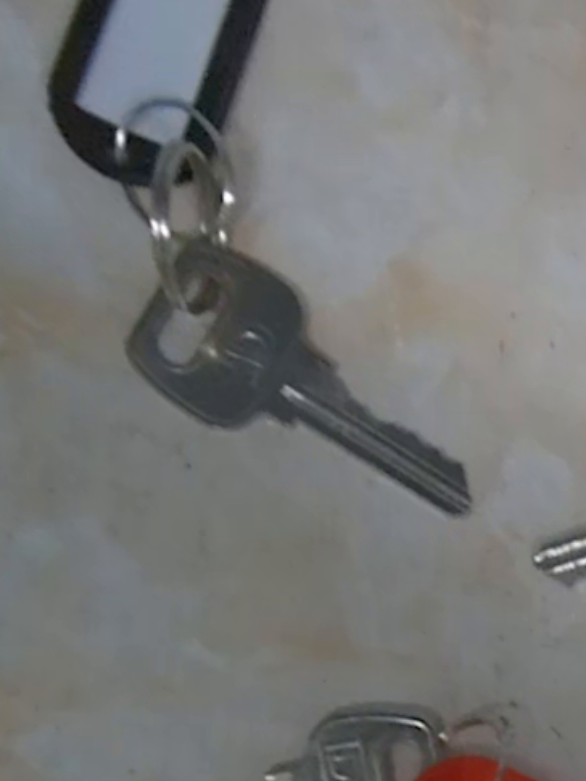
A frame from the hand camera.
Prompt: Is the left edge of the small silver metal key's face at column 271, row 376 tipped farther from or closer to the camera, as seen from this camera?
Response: Farther.

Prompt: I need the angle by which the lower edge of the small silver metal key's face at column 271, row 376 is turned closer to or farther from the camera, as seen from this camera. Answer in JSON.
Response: {"direction": "closer", "degrees": 24}

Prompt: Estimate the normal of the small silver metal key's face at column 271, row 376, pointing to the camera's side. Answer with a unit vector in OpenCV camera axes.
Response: [-0.14, -0.39, -0.91]

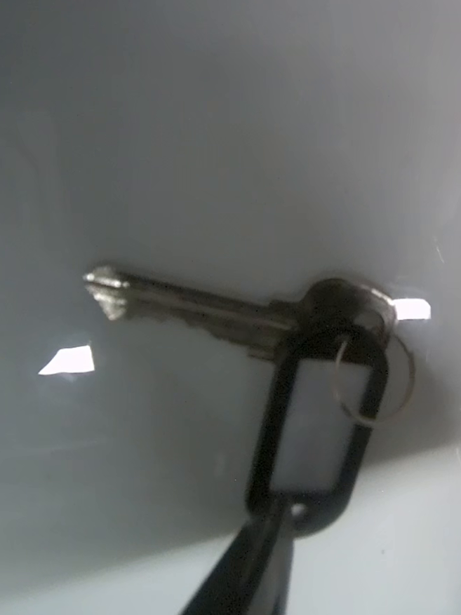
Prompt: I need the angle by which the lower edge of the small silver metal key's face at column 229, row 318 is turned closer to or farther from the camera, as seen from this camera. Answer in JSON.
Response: {"direction": "farther", "degrees": 27}

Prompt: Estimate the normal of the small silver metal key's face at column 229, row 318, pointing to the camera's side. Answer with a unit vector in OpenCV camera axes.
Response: [-0.03, 0.44, -0.90]

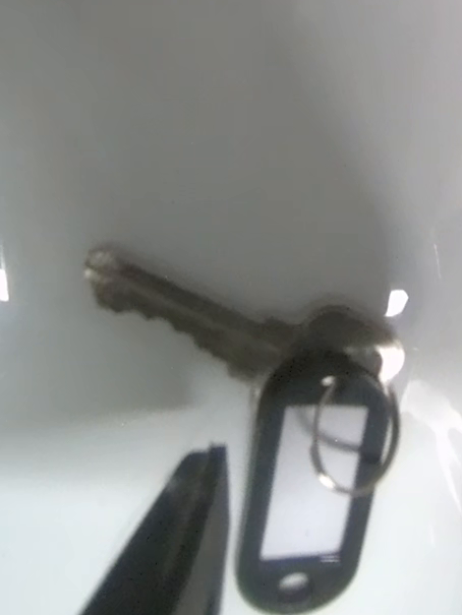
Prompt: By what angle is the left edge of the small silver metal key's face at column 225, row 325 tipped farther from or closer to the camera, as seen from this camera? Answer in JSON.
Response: {"direction": "closer", "degrees": 3}

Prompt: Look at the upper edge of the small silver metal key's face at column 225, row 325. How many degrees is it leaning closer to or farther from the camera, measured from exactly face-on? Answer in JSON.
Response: {"direction": "closer", "degrees": 33}

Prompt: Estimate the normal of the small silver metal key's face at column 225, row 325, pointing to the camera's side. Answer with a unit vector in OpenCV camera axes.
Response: [0.06, 0.52, -0.85]

